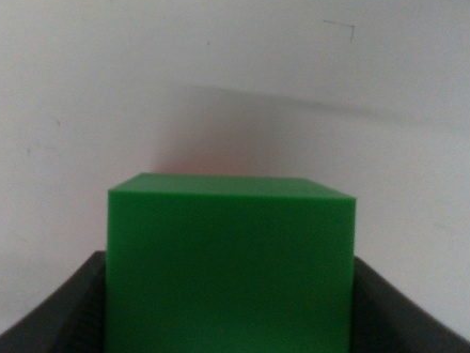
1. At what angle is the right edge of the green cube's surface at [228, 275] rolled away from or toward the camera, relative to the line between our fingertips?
2 degrees away
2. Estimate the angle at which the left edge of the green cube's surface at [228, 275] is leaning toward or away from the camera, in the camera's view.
6 degrees toward
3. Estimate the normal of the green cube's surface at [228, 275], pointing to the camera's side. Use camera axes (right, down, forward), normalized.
x=0.12, y=-0.06, z=-0.99
